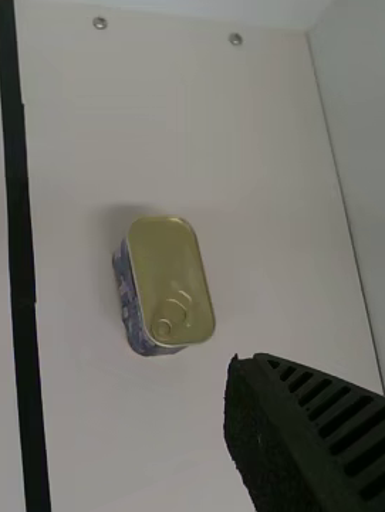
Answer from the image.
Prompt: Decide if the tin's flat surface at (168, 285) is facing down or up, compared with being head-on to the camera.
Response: Up.

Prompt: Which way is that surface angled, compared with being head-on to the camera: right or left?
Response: Right.

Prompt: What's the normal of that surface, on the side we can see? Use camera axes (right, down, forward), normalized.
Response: (0.35, -0.35, -0.87)

